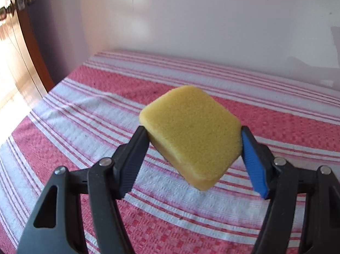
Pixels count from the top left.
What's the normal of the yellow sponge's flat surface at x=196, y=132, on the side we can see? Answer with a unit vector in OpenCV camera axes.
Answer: (-0.02, -0.38, -0.92)
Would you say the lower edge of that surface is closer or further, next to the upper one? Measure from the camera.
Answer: Closer.
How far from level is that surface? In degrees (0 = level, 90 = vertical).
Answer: 17°.
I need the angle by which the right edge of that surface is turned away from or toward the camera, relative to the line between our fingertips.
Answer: 4° away from the camera.
